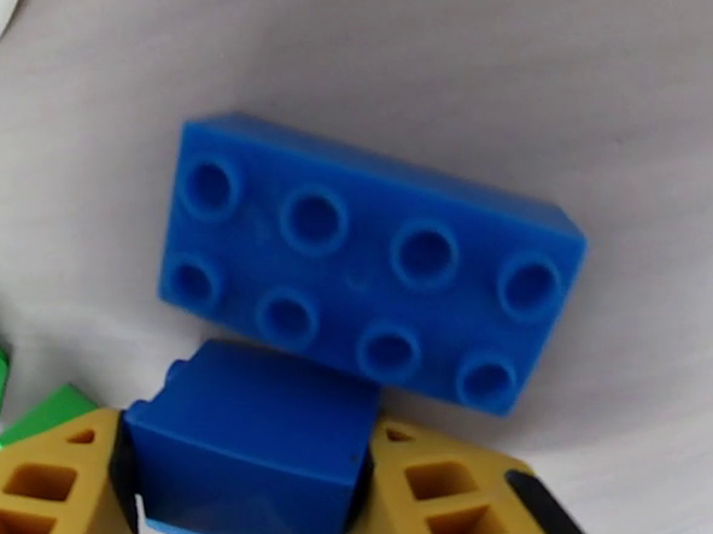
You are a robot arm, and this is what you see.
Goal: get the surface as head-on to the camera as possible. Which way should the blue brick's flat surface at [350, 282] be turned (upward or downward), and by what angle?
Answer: Turn it 21° upward
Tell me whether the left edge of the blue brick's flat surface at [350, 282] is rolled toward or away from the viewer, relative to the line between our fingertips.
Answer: Away from the viewer
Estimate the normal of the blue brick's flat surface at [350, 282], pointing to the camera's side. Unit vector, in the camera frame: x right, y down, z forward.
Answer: (-0.14, 0.33, -0.93)
